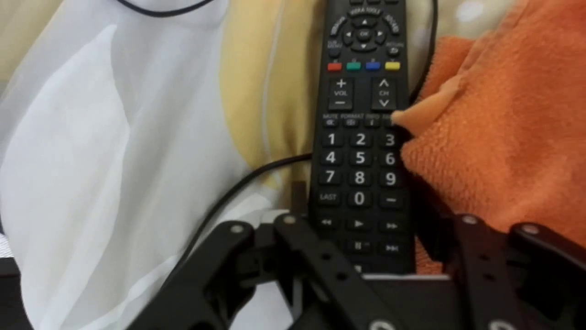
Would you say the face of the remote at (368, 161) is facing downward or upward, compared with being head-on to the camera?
Upward.

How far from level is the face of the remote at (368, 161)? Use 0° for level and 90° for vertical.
7°.

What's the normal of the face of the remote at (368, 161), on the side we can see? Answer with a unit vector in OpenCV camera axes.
[-0.13, -0.30, -0.95]

